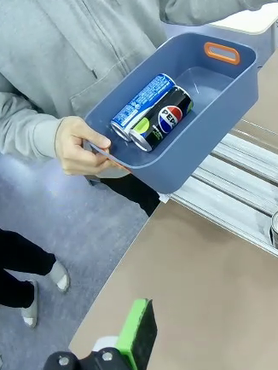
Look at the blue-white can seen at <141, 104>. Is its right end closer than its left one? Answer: No
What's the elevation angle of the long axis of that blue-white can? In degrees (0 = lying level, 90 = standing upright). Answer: 1 deg
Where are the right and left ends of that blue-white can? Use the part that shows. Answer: <169, 77> and <114, 132>
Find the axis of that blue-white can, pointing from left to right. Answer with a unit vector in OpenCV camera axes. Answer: (0.65, -0.75, 0.10)
